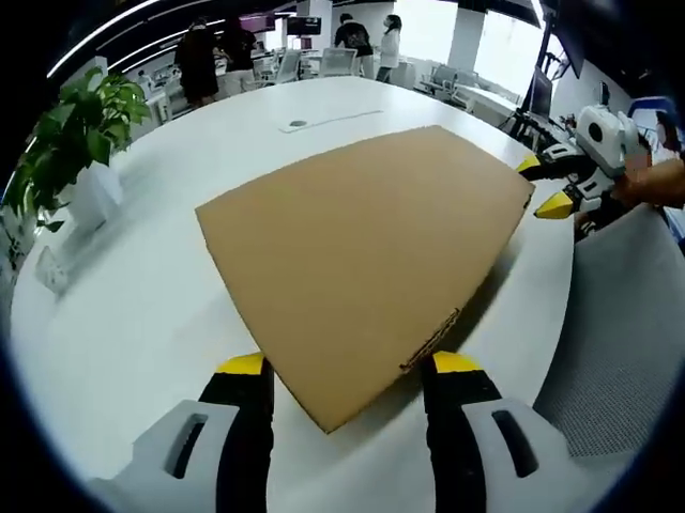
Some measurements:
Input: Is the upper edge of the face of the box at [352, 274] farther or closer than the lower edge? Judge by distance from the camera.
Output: farther
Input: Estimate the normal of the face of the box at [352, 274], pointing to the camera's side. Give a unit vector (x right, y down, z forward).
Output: (0.04, -0.57, -0.82)
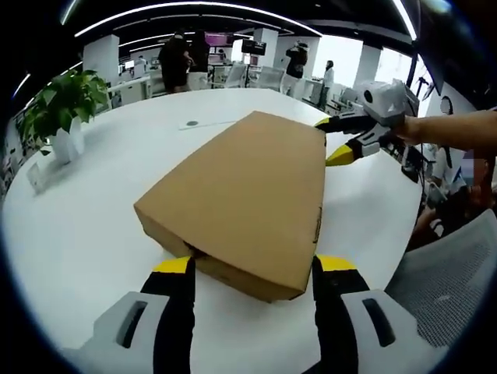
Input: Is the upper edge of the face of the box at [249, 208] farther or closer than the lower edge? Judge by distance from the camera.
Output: farther
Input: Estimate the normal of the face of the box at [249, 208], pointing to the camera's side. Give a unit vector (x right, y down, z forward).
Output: (0.11, -0.71, -0.69)
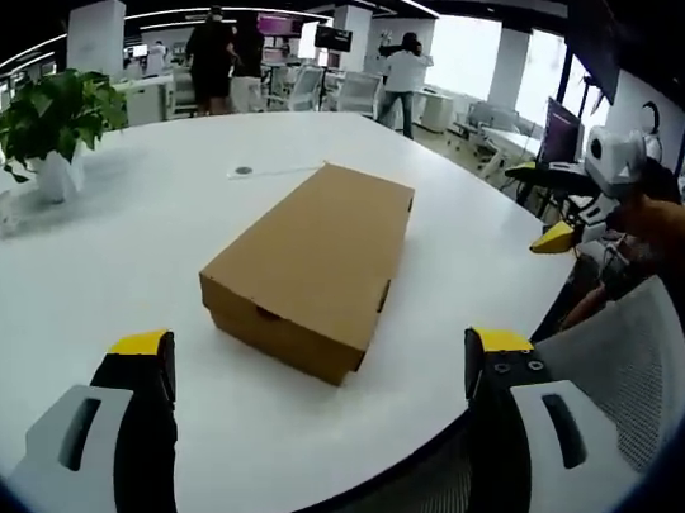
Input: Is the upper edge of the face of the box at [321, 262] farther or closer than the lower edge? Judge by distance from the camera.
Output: farther
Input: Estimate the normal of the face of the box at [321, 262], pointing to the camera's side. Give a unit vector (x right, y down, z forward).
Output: (0.16, -0.73, -0.66)
